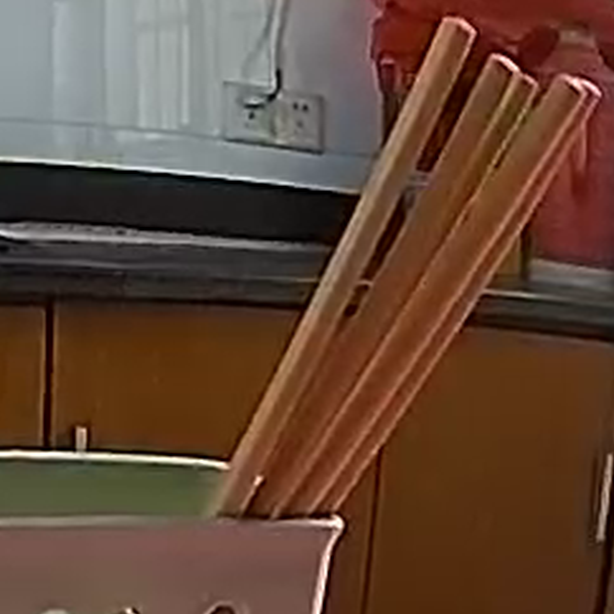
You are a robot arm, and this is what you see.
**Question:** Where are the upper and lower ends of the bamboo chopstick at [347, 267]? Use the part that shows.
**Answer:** [462, 20] and [220, 512]

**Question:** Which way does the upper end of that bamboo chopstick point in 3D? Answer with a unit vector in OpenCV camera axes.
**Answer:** [0.46, -0.86, -0.20]

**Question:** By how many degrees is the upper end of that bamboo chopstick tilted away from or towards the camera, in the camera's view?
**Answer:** 10 degrees towards

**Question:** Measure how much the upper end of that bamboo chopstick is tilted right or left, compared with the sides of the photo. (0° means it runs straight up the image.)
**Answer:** 26 degrees right

